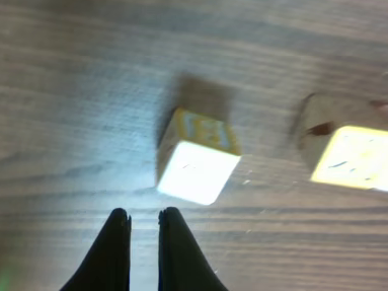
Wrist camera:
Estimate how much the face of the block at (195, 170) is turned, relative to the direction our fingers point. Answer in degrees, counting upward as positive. 0
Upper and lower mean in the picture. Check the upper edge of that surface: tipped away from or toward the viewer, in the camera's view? Toward the viewer
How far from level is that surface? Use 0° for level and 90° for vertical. 3 degrees
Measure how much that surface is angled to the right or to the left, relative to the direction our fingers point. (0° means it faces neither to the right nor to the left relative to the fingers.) To the left by 3 degrees
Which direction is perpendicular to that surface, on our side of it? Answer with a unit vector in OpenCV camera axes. (0.08, 0.53, -0.84)
